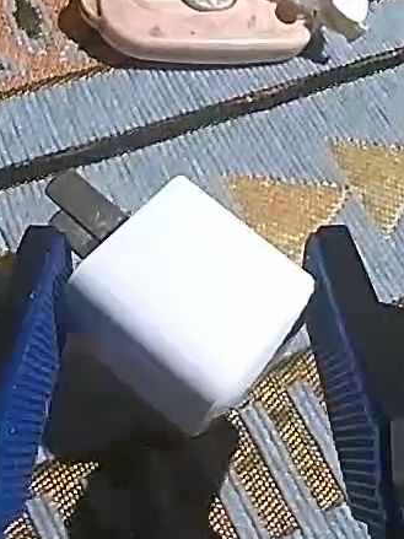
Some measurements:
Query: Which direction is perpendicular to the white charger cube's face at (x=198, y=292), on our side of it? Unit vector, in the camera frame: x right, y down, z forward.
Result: (0.19, -0.33, -0.92)
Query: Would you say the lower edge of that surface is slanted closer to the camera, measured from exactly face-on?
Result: yes
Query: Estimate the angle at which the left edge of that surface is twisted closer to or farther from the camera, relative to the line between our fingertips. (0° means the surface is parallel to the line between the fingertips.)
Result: closer by 9 deg
